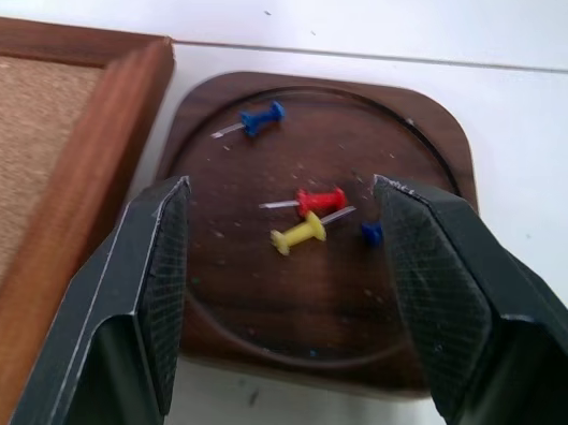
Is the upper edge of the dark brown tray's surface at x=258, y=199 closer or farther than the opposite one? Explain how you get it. Normal (right, down, forward): (0.13, -0.41, -0.90)
Result: Farther
